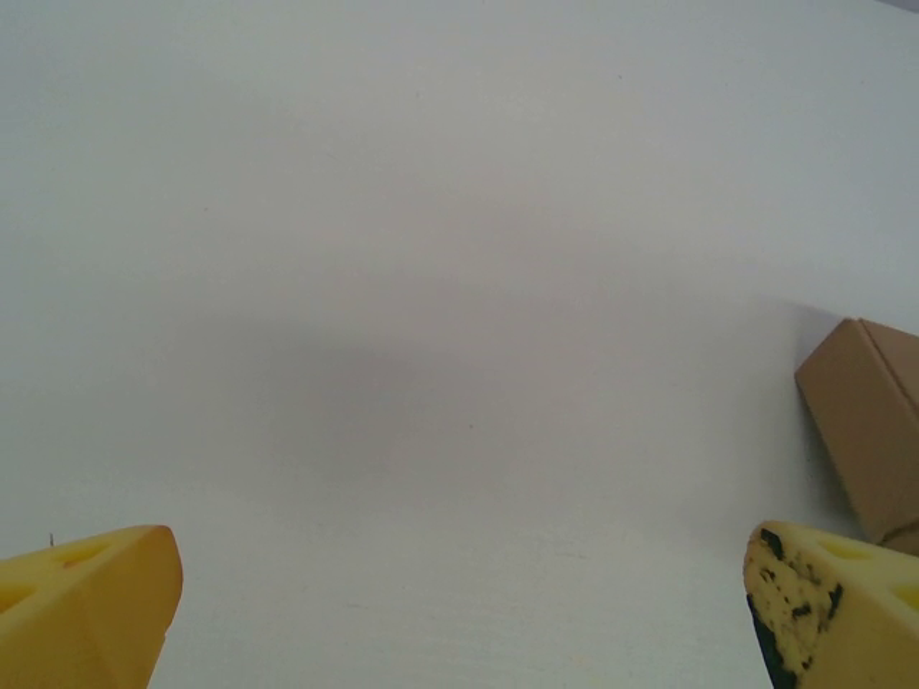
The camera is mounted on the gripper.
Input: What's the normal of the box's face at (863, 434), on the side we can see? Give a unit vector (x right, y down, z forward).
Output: x=-0.98, y=-0.18, z=-0.07
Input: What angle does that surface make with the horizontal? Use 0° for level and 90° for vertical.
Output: 86 degrees
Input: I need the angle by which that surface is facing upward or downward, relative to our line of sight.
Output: 11 degrees up
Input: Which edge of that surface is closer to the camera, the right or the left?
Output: right
